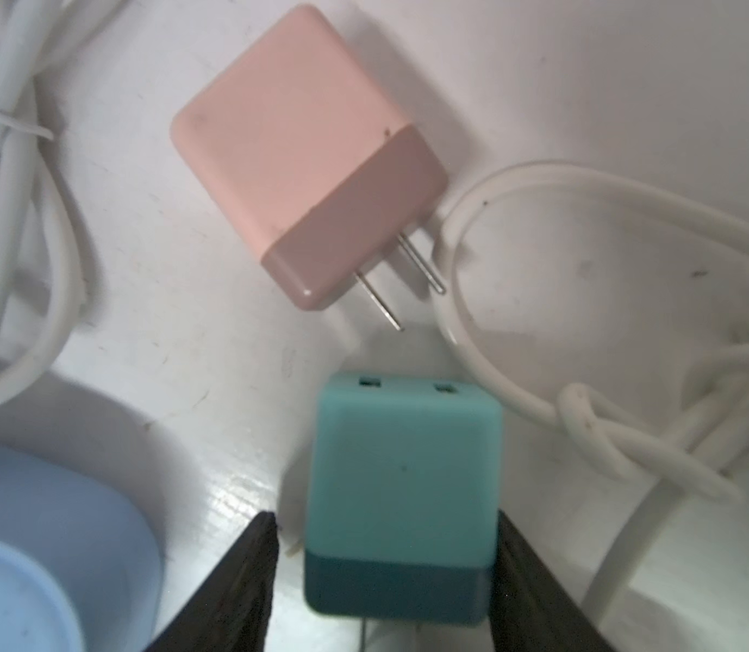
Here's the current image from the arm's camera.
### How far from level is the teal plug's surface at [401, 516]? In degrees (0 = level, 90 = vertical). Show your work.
Normal (right, down, forward): [-0.03, 0.00, -1.00]
Up: [0.00, 0.08, -1.00]
Result: 4°

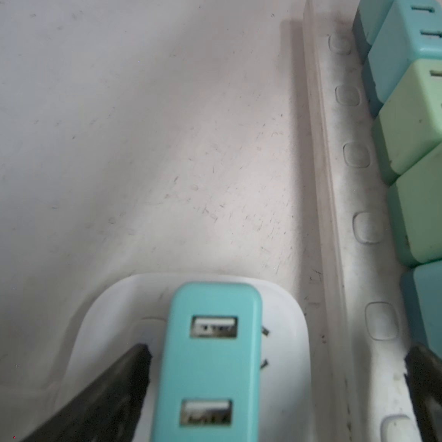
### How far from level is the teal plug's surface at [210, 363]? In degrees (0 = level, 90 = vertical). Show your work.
Normal (right, down, forward): [-0.11, -0.33, -0.94]
Up: [-0.09, -0.32, -0.94]
Result: 1°

